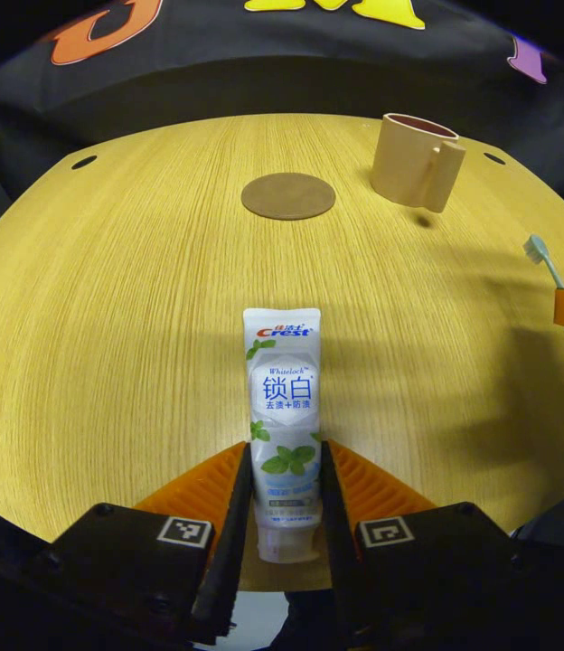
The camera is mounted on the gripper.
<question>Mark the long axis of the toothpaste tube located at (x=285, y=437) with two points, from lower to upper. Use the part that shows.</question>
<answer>(x=293, y=563) and (x=280, y=308)</answer>
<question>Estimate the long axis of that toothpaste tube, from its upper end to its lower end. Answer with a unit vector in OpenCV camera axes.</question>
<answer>x=0.03, y=0.93, z=-0.36</answer>
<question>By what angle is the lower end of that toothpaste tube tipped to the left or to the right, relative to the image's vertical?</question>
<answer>3° to the right</answer>
